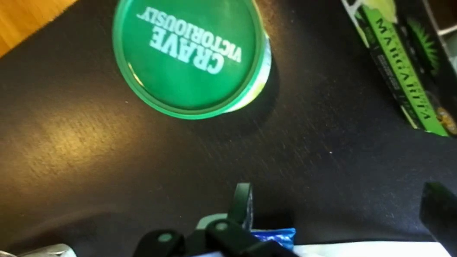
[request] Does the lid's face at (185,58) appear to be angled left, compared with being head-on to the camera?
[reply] yes
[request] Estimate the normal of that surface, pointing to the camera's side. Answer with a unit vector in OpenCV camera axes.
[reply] [-0.18, 0.08, -0.98]
